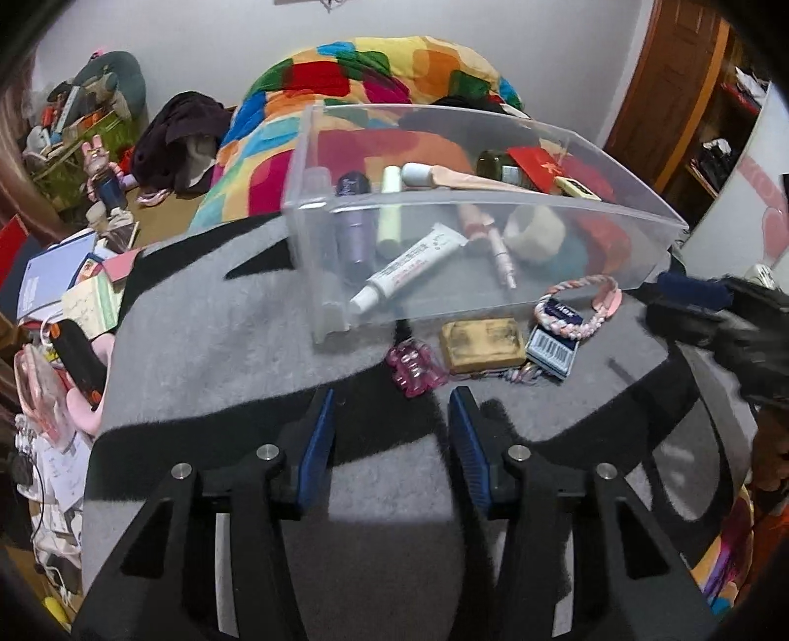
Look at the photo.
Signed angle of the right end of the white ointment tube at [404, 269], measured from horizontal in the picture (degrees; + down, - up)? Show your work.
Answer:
Ends: right [458, 227]; left [351, 311]
Result: -38
